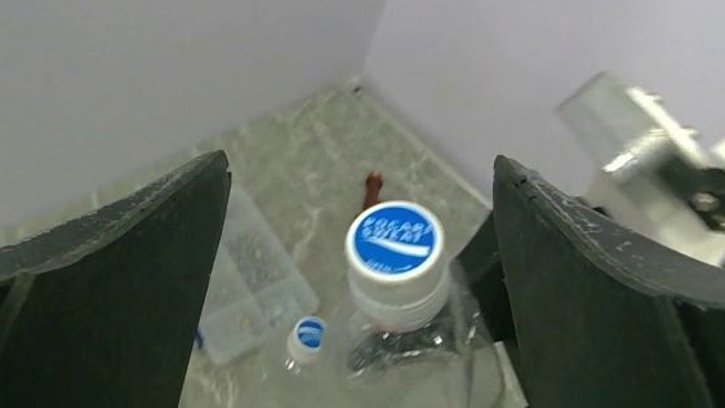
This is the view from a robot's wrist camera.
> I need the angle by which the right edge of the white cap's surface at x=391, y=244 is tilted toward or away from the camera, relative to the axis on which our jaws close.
Toward the camera by 8 deg.
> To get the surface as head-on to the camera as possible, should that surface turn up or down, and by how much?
Turn it down by 29 deg.
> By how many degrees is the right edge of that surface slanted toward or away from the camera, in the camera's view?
Toward the camera by 8 deg.
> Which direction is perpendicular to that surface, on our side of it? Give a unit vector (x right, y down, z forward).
[-0.16, -0.55, -0.82]
